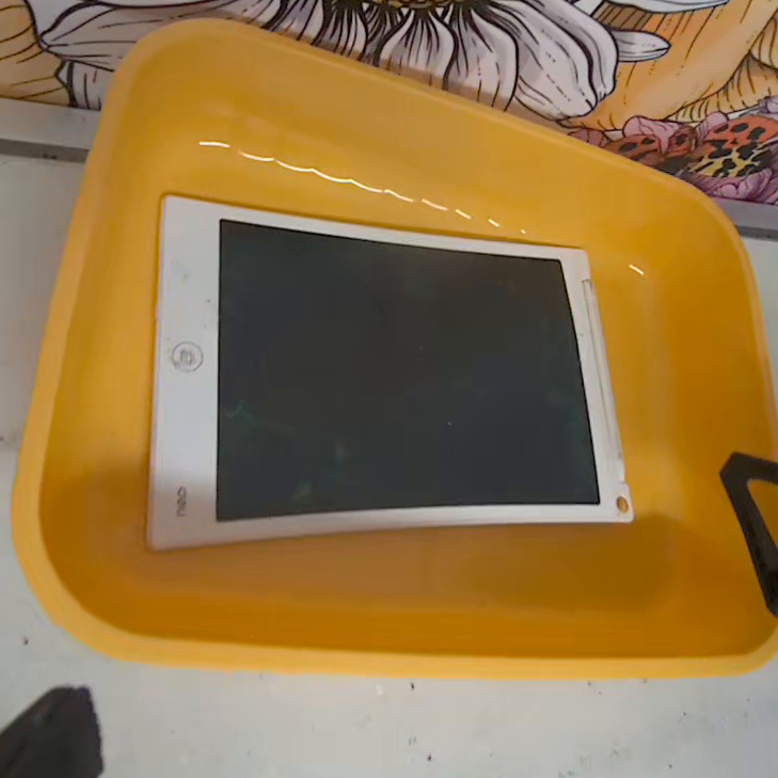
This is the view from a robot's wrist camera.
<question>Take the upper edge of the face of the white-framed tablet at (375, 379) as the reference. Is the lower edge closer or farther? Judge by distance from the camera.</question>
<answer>closer</answer>
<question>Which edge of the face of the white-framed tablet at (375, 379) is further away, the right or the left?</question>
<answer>right</answer>
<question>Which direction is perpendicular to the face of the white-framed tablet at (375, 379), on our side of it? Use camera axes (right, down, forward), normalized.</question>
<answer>(0.32, -0.29, -0.90)</answer>
